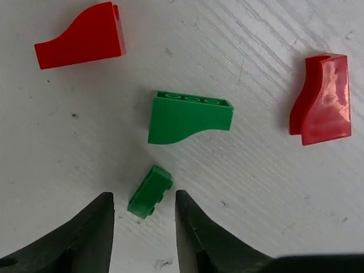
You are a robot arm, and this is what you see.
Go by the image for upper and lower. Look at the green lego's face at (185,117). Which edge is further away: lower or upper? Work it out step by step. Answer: Normal (right, down, forward): [0.04, 0.32, -0.95]
Result: Lower
